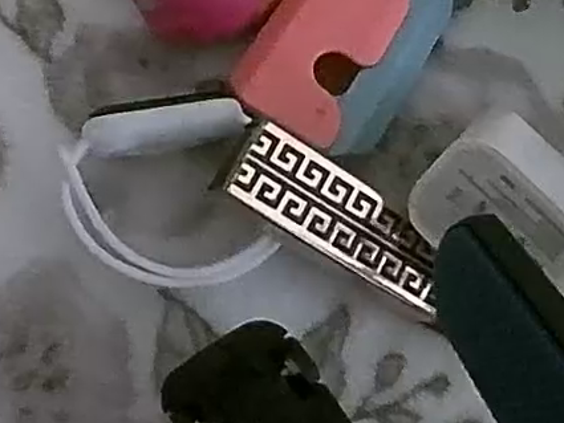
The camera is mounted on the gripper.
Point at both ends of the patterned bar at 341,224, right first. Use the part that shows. 447,300 and 234,146
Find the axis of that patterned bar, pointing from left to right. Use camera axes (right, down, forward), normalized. (0.78, 0.56, 0.28)
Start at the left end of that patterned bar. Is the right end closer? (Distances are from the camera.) No.
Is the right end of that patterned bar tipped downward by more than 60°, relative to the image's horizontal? No.
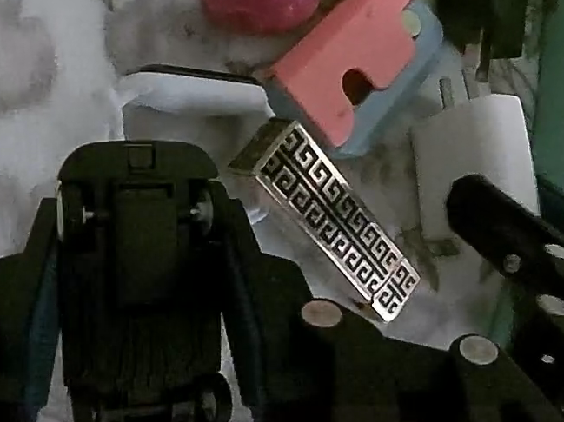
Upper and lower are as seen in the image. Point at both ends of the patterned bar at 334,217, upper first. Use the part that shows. 259,128 and 407,306
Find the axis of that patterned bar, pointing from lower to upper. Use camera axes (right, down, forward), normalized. (-0.58, -0.63, -0.52)
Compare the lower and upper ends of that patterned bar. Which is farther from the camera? The lower end.
